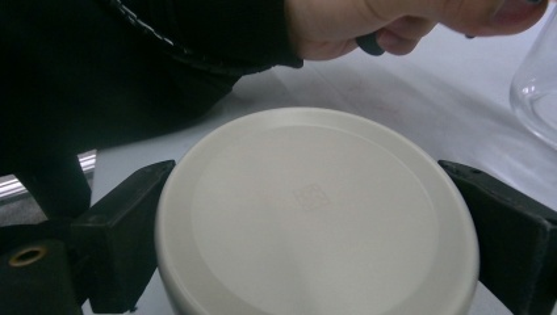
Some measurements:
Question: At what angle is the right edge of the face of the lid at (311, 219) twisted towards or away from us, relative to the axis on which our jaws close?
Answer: away from us by 1 degree

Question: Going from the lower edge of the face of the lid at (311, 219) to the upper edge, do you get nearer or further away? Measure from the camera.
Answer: further away

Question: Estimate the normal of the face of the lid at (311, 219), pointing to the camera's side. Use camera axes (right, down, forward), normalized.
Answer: (0.02, -0.67, -0.74)

